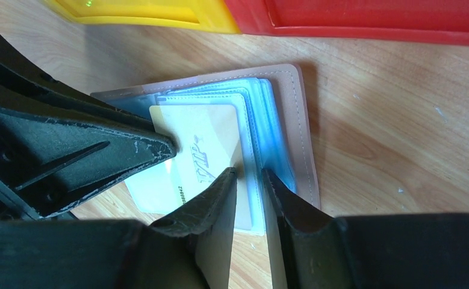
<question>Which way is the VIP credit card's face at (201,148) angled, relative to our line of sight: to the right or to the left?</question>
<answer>to the left</answer>
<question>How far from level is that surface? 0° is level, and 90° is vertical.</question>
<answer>6 degrees</answer>
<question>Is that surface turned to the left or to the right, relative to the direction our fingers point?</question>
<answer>to the left</answer>
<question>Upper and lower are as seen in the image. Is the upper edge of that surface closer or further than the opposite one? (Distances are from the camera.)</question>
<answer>closer</answer>
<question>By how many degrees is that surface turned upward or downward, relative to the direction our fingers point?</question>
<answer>upward by 27 degrees</answer>
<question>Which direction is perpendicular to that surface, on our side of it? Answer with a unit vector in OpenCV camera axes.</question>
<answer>x=-0.44, y=0.38, z=-0.81</answer>
